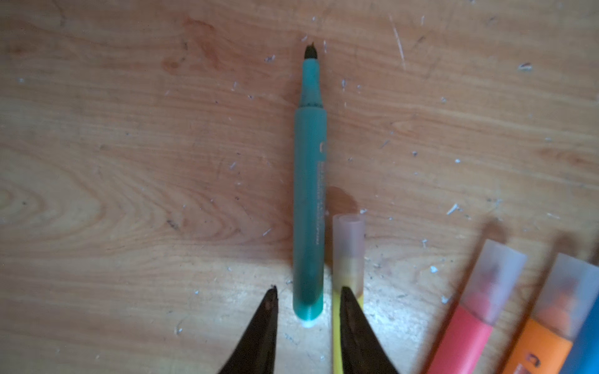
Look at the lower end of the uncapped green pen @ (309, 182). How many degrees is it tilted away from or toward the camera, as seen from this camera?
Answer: 6 degrees away
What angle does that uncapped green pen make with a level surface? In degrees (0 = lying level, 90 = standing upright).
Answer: 3 degrees
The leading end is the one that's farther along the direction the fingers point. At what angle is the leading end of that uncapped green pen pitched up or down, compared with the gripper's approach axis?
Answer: 67 degrees up
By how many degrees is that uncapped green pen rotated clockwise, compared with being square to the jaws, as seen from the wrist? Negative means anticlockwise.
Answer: 0
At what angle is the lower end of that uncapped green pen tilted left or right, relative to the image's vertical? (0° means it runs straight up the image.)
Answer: 0 degrees
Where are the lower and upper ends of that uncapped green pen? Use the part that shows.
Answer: (309, 321) and (310, 45)
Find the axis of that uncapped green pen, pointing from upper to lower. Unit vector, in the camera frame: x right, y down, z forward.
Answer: [0.00, 1.00, 0.10]
